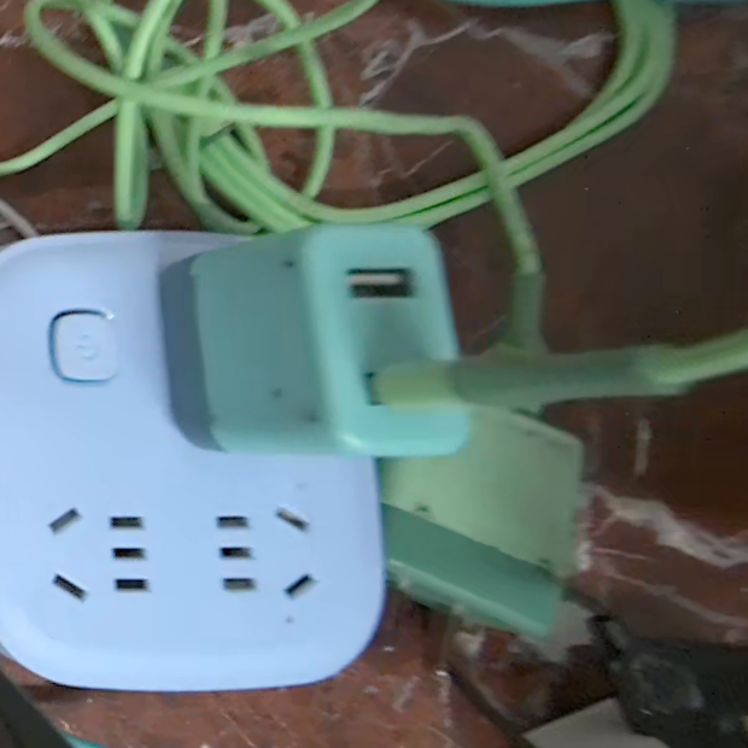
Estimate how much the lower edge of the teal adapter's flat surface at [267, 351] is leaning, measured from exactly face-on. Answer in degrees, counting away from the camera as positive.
6
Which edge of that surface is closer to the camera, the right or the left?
The right edge.
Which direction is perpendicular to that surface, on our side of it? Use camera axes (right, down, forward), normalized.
(-0.72, 0.07, -0.69)
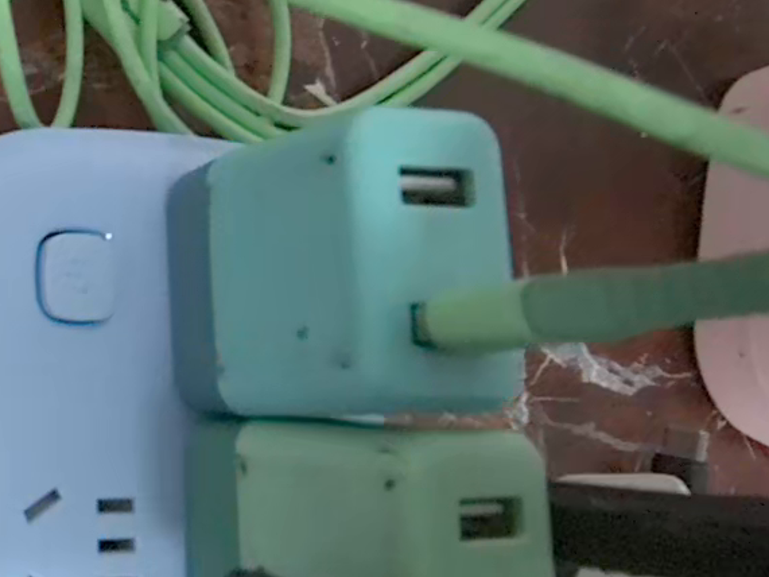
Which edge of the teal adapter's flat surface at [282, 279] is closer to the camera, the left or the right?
The right edge.
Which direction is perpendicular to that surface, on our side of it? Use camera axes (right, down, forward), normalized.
(-0.67, 0.05, -0.74)
